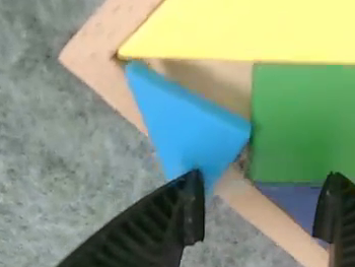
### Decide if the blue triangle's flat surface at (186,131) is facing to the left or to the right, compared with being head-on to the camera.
left

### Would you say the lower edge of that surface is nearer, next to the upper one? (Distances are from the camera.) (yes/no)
no

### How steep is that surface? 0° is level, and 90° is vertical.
12 degrees

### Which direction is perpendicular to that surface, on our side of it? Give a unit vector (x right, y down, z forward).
[-0.21, 0.61, -0.77]

